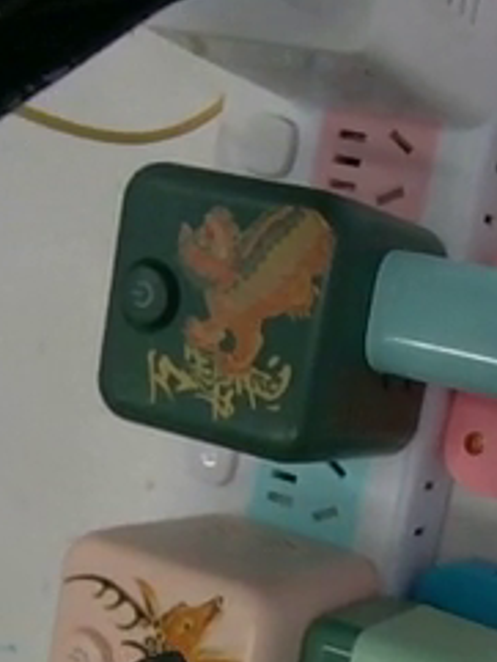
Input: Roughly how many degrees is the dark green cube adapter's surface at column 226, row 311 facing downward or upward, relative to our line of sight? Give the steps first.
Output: Normal (right, down, forward): [-0.53, -0.09, -0.84]
Result: 7 deg upward
